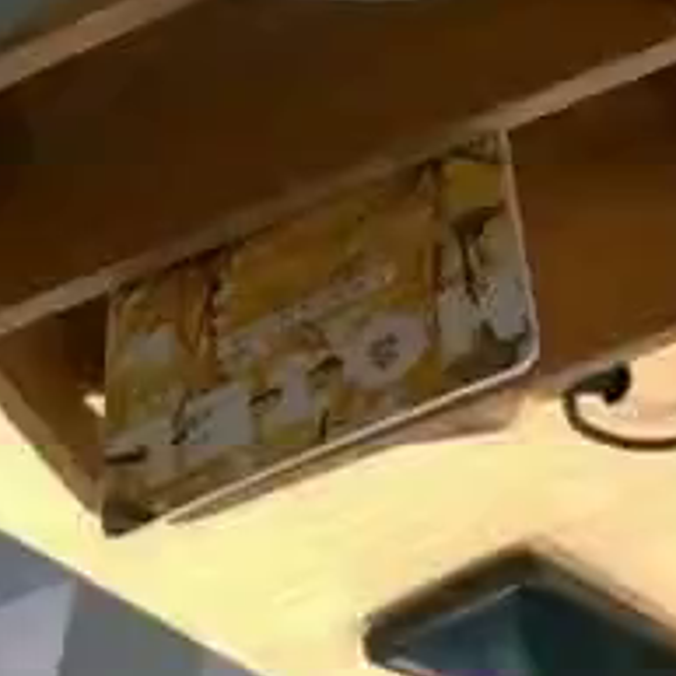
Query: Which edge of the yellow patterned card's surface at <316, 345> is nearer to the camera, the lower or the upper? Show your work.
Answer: Normal (right, down, forward): x=-0.50, y=-0.61, z=-0.61
Result: The lower edge
